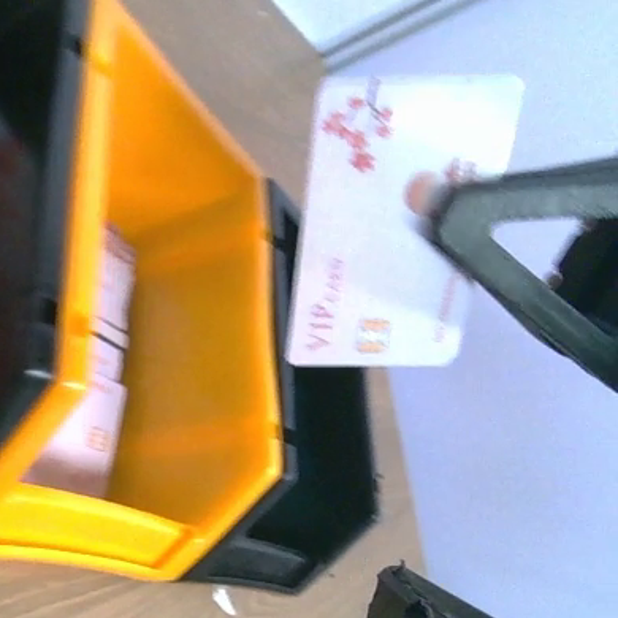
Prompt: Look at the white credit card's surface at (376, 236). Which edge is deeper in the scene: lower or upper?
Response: The lower edge

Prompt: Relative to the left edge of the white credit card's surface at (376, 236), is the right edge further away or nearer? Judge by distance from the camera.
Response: Further away

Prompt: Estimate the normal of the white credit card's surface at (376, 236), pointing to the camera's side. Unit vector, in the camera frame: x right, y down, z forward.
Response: (0.20, 0.34, -0.92)

